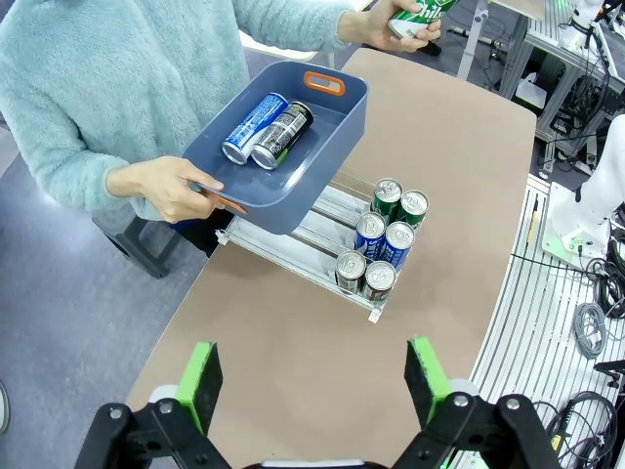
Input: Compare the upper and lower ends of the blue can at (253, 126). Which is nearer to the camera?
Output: Lower
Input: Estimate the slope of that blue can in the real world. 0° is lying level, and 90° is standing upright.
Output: 0 deg
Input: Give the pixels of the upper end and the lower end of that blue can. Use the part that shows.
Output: (280, 95) and (227, 157)
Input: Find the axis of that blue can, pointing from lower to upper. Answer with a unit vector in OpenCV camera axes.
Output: [0.50, -0.80, 0.32]
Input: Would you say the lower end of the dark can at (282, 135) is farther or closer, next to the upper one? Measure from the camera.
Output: Closer
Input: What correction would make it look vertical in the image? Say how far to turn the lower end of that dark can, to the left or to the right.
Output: Turn it right by 40 deg
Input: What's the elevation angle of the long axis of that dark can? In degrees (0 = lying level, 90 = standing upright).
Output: 0 deg
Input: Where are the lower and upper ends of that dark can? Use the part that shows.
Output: (258, 164) and (306, 106)
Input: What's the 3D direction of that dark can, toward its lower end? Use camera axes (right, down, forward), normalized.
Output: [-0.53, 0.79, -0.30]
